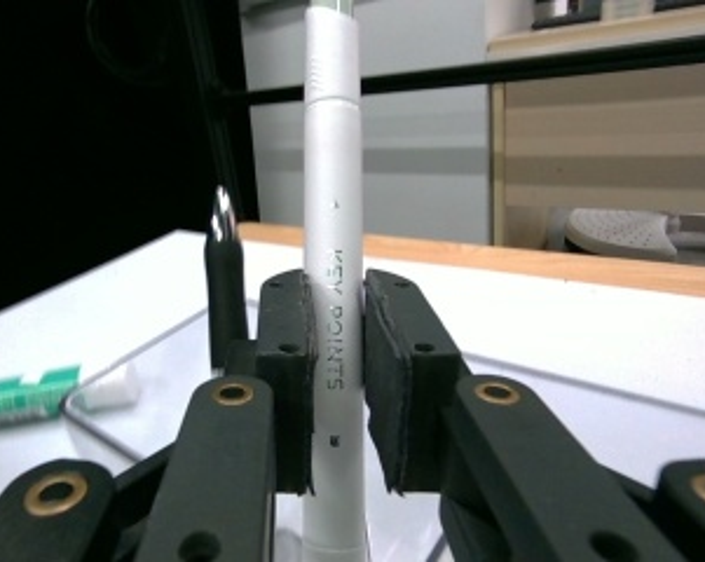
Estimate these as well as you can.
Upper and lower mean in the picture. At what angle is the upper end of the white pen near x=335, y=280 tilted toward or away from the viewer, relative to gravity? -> 34 degrees away
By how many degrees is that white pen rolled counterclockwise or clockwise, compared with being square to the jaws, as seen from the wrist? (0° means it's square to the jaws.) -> 1 degree CCW
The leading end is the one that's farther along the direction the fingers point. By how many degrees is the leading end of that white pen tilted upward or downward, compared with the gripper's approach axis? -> 62 degrees up
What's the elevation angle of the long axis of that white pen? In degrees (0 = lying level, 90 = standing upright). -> 56 degrees
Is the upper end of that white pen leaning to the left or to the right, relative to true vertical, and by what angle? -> 7 degrees right
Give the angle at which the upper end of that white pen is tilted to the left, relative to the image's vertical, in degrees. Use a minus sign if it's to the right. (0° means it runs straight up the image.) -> 1
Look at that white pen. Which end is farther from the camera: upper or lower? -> Upper
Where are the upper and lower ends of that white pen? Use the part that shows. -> x=330, y=0 and x=341, y=561
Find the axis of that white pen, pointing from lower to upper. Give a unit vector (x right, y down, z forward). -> (-0.02, -0.99, 0.16)
